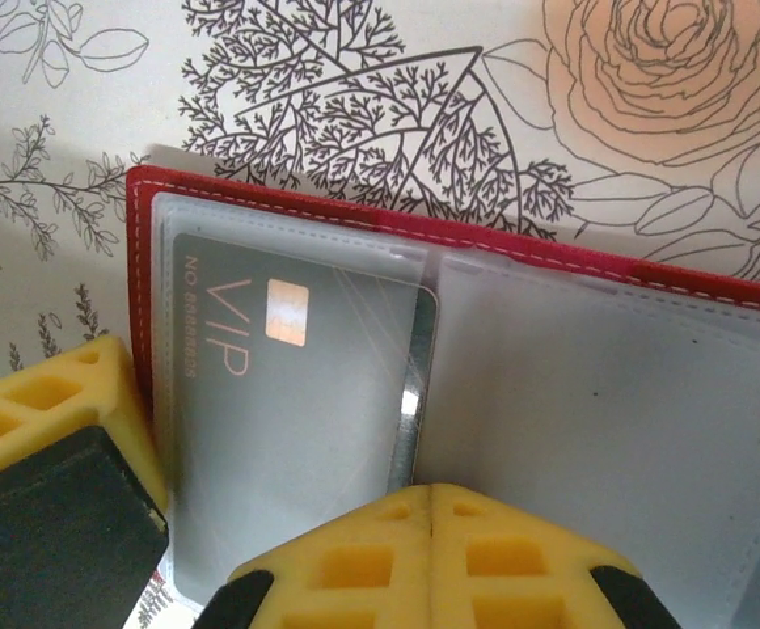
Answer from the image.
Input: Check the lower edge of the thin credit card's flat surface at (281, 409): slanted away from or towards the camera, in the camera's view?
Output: Away
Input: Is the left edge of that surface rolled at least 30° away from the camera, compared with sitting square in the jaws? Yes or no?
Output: No
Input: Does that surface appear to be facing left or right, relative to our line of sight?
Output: Left
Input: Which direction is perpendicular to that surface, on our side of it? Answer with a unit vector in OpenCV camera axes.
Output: x=-0.40, y=0.24, z=-0.89
